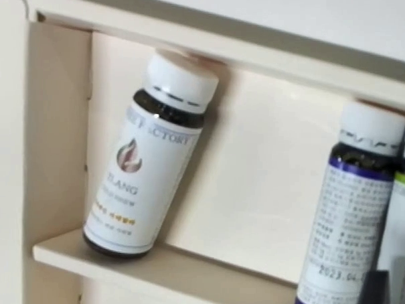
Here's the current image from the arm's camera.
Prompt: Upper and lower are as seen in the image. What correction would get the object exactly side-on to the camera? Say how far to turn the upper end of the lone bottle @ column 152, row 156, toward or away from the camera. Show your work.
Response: Ends: upper column 192, row 60; lower column 111, row 254
Axis, lower to upper (right, down, forward): [0.38, -0.89, -0.24]
Result: Turn it 17° away from the camera

